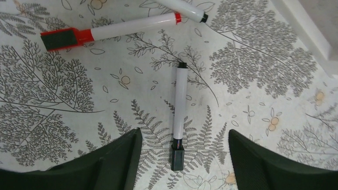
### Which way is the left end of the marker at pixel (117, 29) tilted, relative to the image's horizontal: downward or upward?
down

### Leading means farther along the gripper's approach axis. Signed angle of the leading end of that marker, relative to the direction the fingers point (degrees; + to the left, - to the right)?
-70

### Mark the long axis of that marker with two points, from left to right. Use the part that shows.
(44, 44) and (180, 17)

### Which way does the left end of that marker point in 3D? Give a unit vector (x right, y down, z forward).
(-0.96, 0.26, -0.13)

